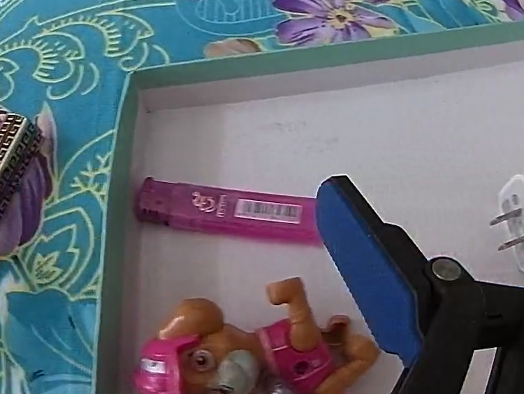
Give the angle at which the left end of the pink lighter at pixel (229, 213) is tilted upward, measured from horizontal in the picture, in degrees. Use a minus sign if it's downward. 6
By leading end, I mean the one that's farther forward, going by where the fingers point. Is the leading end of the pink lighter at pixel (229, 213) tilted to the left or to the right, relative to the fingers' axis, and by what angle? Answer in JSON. {"direction": "left", "degrees": 71}
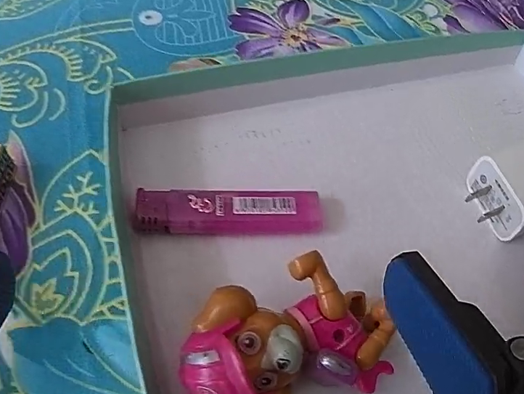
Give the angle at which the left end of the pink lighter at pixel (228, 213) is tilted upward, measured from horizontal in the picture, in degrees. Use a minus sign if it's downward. 1
